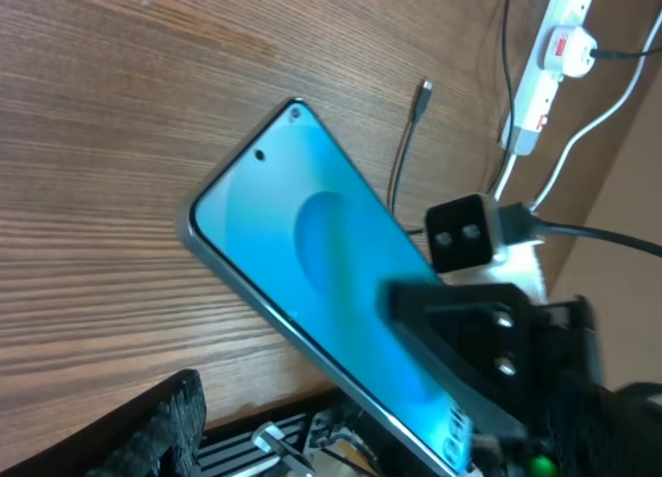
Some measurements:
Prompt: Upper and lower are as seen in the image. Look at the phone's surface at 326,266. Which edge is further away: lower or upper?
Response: upper

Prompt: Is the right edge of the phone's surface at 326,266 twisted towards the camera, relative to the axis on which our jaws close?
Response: no

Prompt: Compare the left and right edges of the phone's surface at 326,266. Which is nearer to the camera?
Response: left

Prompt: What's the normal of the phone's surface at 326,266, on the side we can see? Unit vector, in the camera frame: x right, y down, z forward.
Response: (0.67, -0.17, -0.72)

